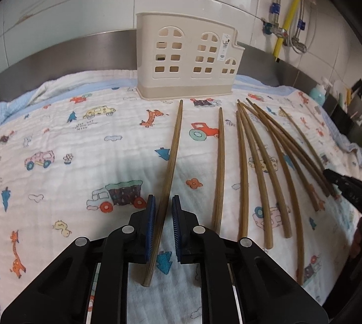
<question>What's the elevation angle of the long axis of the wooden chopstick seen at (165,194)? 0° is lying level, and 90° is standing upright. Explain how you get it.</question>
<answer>Ends: upper (182,100); lower (146,287)
Axis, lower to upper (right, down, forward): [0.11, -0.78, 0.62]
Up: [0.15, -0.61, -0.78]
Result: 1 degree.</answer>
